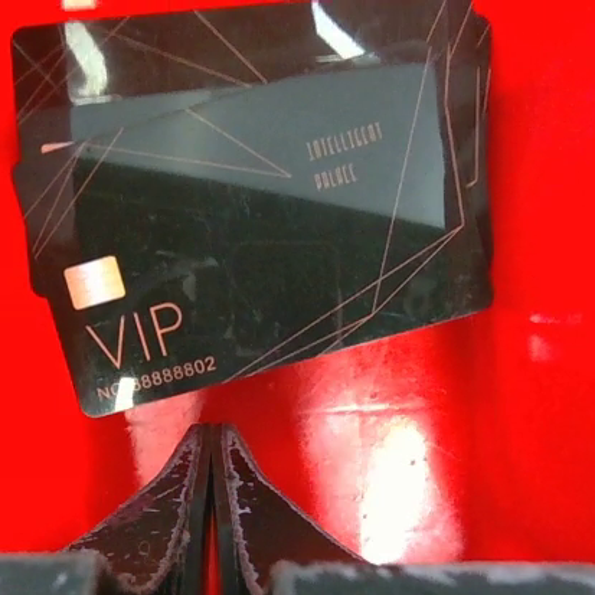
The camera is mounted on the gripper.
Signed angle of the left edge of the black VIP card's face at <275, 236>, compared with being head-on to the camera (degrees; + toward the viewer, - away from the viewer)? 2
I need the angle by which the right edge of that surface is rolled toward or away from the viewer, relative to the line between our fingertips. 2 degrees toward.
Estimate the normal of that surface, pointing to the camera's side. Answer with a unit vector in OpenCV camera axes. [0.08, 0.05, -1.00]
